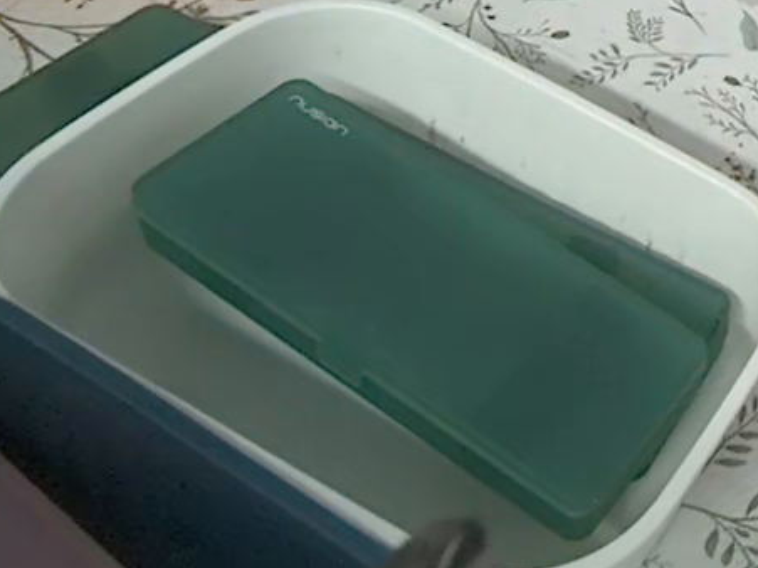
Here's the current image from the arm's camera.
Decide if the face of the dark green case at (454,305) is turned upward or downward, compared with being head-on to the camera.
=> Up
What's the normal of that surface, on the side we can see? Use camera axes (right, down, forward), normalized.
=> x=-0.15, y=-0.53, z=-0.83
